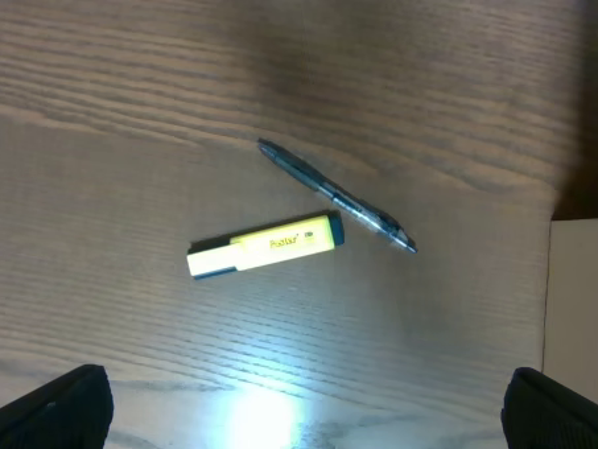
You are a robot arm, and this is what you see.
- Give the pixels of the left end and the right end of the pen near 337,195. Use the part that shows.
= 257,141 and 418,249
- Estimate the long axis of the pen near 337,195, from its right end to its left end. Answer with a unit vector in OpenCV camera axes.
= x=-0.83, y=-0.56, z=0.02
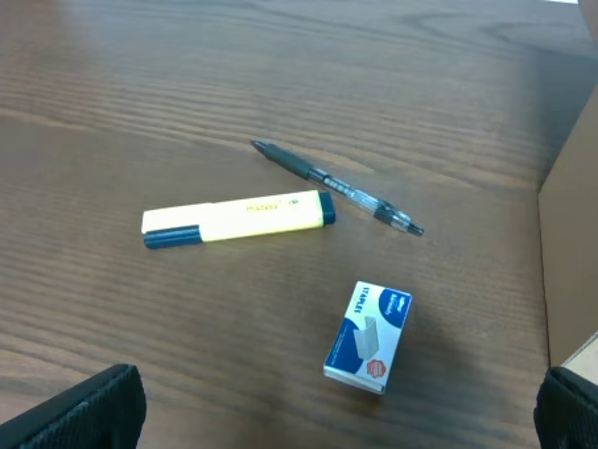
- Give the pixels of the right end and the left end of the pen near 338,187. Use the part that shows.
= 423,232 and 251,140
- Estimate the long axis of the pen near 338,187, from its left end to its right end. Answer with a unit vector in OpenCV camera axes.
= x=0.77, y=0.46, z=-0.44
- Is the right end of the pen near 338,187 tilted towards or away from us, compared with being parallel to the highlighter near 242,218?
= Towards
